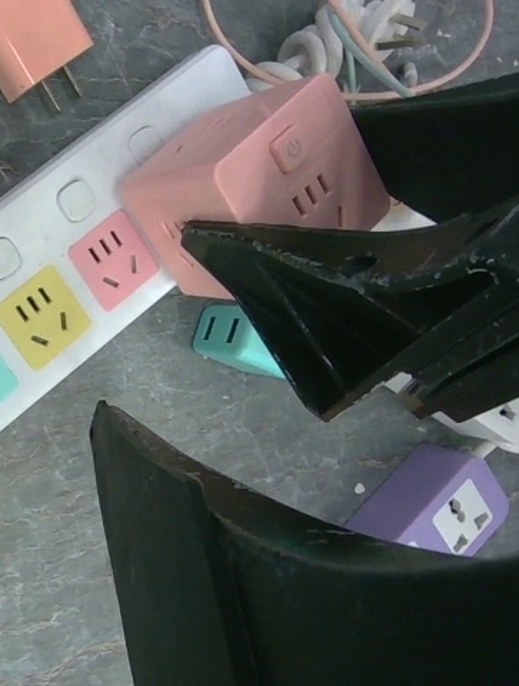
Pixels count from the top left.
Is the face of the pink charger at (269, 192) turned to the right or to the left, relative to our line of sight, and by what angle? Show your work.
Normal (right, down, forward): [0.68, 0.14, -0.72]
Result: to the right by 44 degrees
